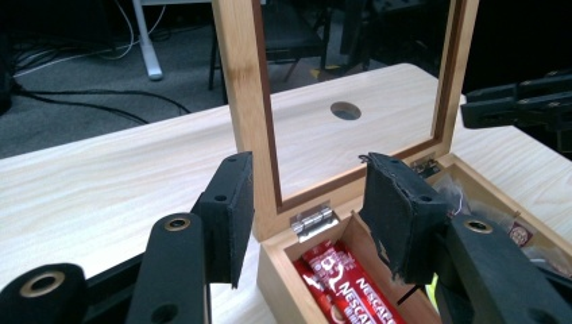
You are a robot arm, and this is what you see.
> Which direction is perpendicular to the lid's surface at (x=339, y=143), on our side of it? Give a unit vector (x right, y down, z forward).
[0.51, 0.19, -0.84]
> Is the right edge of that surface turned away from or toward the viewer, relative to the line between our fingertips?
away
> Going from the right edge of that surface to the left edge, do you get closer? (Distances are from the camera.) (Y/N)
Y
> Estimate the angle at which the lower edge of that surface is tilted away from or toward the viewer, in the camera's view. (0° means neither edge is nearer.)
11° away
